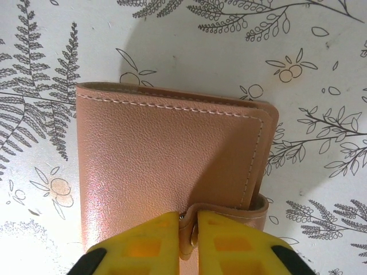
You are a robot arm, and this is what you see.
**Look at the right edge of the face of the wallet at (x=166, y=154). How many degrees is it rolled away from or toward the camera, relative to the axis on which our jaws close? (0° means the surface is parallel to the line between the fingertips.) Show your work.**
Normal (right, down, forward): x=-0.06, y=0.32, z=-0.94
Line between the fingertips: x=1.00, y=-0.02, z=-0.01
Result: Toward the camera by 4 degrees.

